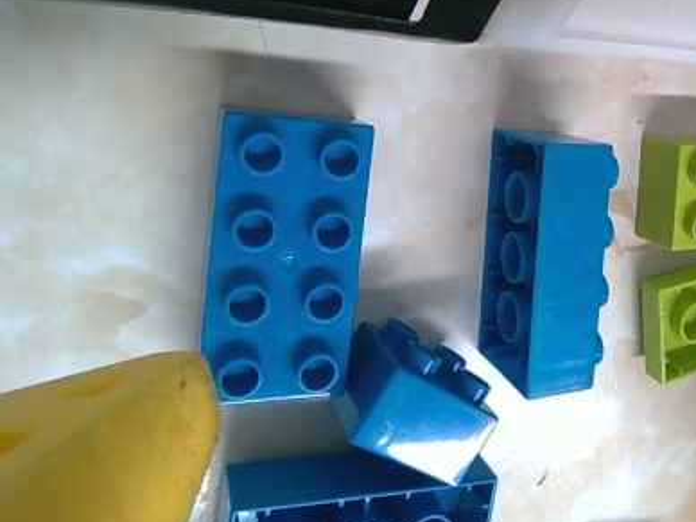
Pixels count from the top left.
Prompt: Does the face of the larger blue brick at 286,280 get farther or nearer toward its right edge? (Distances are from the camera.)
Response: farther

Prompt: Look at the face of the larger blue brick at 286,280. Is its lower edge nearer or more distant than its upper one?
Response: more distant

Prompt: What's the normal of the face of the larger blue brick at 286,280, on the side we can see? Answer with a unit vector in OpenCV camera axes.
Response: [0.22, 0.25, -0.94]

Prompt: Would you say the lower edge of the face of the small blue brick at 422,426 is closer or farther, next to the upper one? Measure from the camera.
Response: farther

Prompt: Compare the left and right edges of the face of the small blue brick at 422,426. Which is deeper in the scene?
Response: the right edge

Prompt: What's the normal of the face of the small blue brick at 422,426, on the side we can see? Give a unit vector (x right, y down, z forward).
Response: [0.20, 0.27, -0.94]

